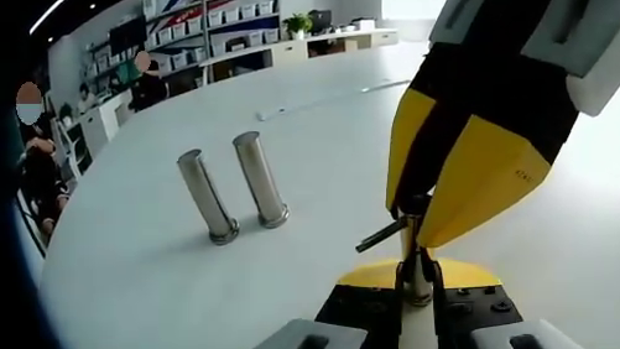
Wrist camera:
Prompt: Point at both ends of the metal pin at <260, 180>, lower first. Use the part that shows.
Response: <280, 225> and <243, 133>

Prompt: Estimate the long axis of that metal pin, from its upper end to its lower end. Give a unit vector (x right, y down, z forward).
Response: (0.24, 0.82, 0.52)

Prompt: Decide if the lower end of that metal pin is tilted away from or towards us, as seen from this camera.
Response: away

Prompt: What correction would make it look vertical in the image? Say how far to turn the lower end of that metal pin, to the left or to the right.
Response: turn it 22° left

